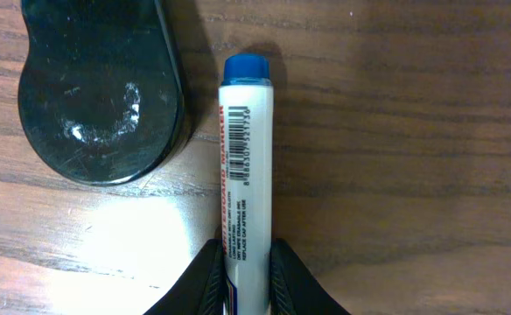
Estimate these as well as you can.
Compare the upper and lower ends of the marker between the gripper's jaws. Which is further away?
Lower
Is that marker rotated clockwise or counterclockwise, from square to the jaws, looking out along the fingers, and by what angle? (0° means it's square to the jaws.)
1° CW
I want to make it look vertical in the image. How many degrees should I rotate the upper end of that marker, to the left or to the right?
Turn it 1° left
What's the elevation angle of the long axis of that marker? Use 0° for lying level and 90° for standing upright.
0°
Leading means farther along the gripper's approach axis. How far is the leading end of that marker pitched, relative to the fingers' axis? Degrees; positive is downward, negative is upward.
-74
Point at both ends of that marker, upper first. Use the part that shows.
(247, 54) and (244, 314)
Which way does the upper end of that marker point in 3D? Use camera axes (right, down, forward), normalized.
[0.02, -0.99, -0.15]
